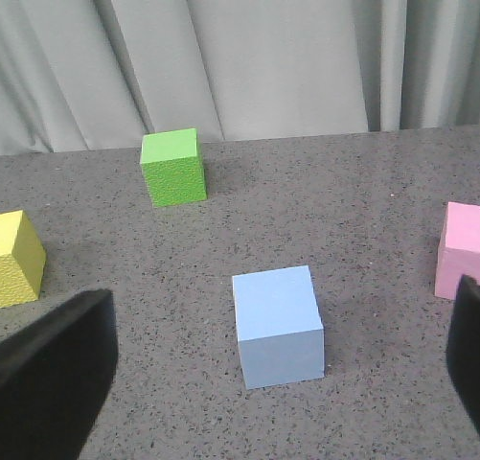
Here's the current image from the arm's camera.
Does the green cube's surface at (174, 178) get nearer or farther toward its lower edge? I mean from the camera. farther
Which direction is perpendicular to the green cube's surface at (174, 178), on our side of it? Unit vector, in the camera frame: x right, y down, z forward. [0.11, 0.66, -0.74]
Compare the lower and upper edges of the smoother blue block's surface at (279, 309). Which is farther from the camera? upper
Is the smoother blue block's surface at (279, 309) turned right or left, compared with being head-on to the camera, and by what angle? 5° left
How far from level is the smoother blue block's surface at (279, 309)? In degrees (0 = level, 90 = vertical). 0°
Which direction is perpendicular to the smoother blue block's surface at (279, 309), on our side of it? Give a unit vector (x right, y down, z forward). [-0.12, -0.74, -0.66]
